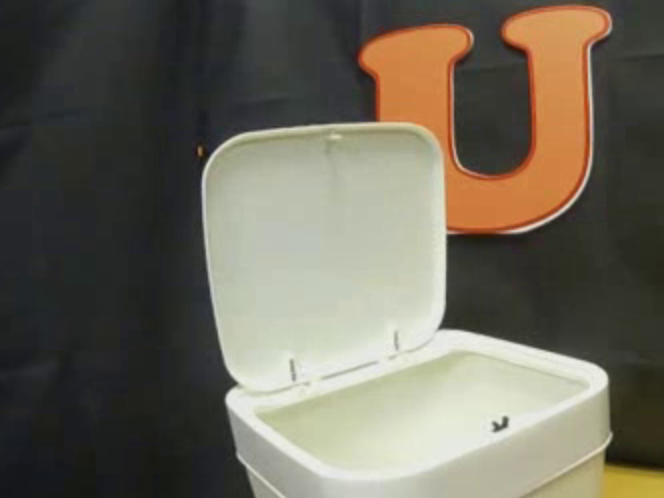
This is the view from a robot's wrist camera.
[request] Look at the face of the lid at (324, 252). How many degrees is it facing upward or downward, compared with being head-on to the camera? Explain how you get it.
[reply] Normal (right, down, forward): (0.52, 0.10, -0.85)
Result: 7 degrees down.
